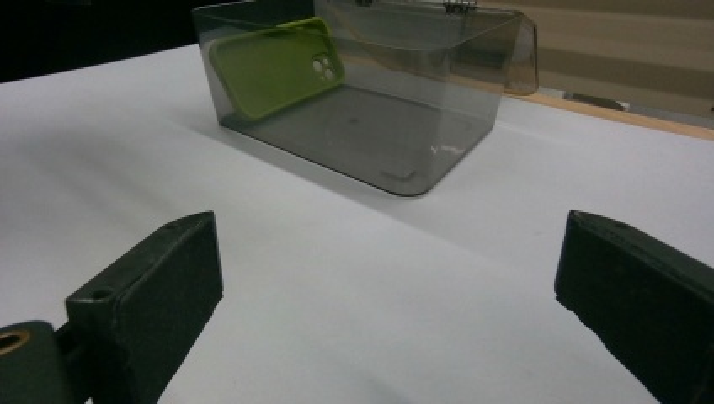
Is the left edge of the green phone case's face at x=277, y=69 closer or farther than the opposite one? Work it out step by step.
Normal (right, down, forward): x=-0.60, y=0.49, z=-0.64
Result: farther

